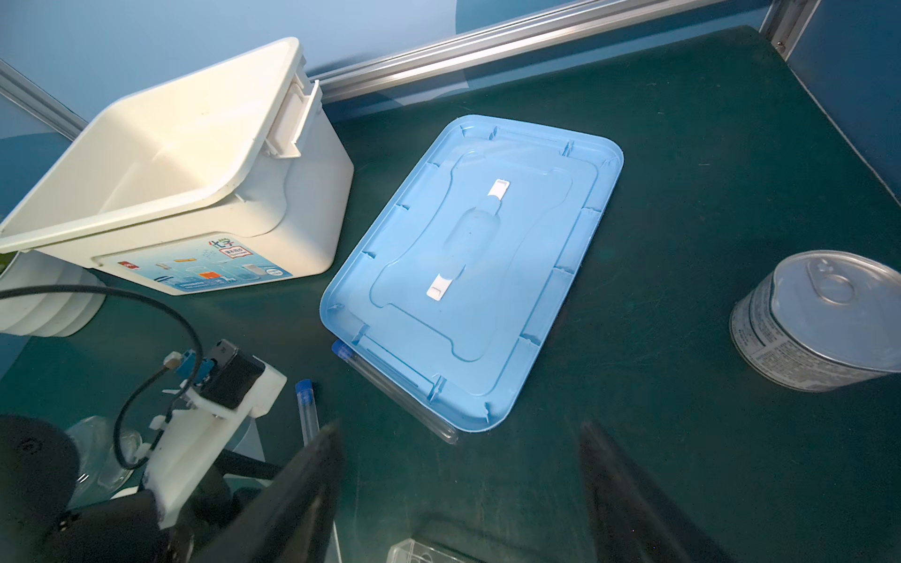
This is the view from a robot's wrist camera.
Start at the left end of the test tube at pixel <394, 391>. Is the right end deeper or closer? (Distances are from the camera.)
closer
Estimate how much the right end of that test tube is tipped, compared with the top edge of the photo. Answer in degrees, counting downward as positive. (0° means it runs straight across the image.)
38
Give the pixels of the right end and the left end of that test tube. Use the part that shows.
<456, 441> and <333, 343>
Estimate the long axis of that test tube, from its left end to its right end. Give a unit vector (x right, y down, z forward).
x=0.81, y=0.39, z=-0.45
